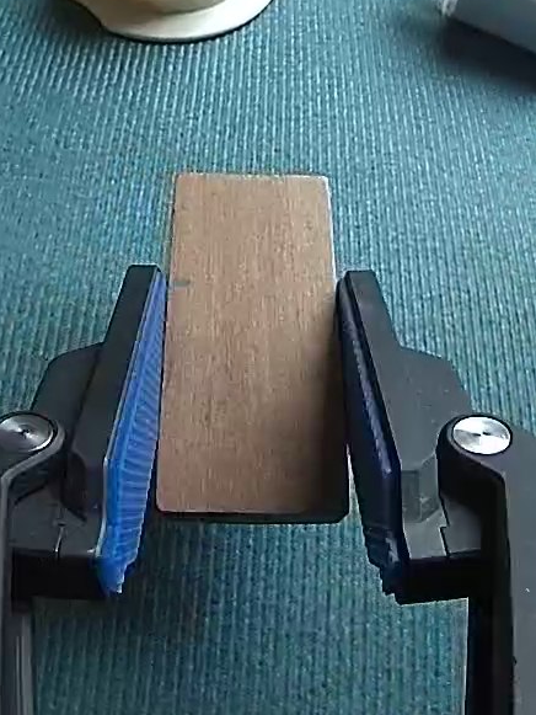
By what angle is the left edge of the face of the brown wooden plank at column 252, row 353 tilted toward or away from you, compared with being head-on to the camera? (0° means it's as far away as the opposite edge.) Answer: 3° toward me.
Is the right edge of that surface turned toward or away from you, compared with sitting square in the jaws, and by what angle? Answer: 1° away from me.
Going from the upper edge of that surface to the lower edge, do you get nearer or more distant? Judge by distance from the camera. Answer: Nearer.
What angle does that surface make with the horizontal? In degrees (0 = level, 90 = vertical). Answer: 5°.
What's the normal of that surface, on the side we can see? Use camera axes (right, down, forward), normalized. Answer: [0.06, -0.34, -0.94]
